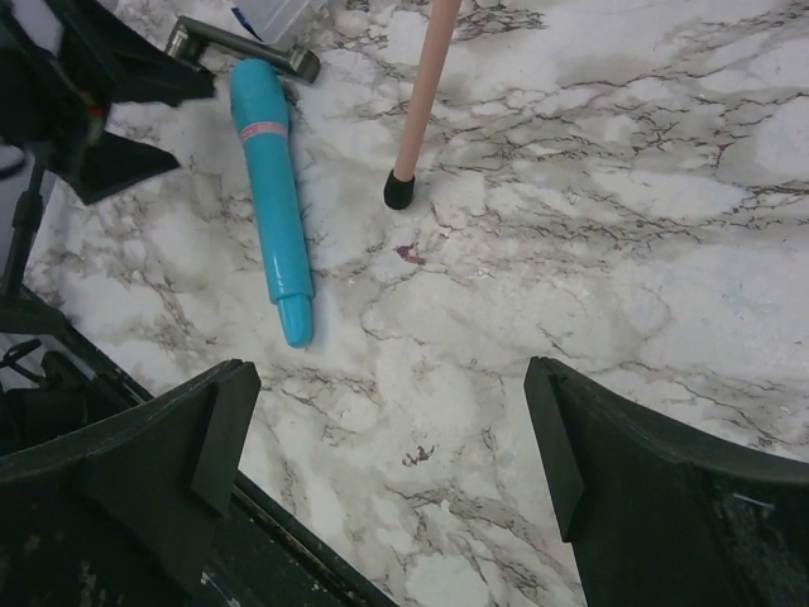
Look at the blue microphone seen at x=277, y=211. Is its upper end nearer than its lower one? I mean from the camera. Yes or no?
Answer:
no
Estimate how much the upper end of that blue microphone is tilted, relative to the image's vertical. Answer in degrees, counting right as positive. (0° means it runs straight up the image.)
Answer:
-9
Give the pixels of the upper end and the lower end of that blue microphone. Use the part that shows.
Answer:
x=252, y=59 and x=300, y=347
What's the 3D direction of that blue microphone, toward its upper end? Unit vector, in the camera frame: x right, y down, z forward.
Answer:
x=-0.21, y=-0.96, z=0.19
